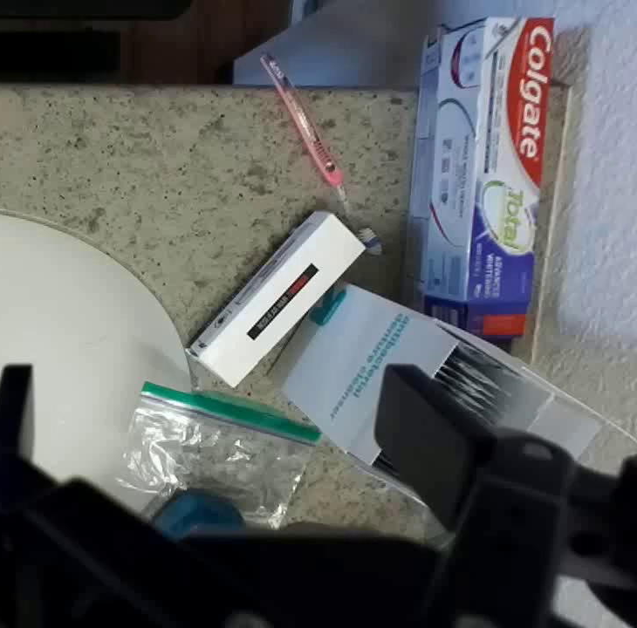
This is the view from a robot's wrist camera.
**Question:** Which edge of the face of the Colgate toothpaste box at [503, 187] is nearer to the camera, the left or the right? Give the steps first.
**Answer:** Normal (right, down, forward): (0.43, 0.15, -0.89)
Result: the left edge

